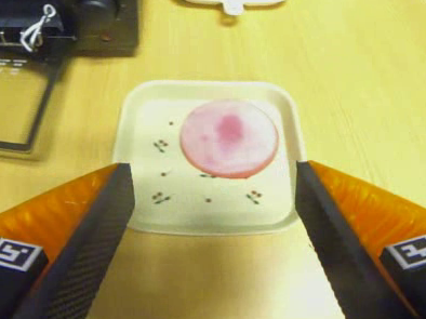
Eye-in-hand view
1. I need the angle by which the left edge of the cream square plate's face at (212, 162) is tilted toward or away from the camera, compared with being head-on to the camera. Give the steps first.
Normal (right, down, forward): [-0.01, -0.36, -0.93]
Result: 0°.
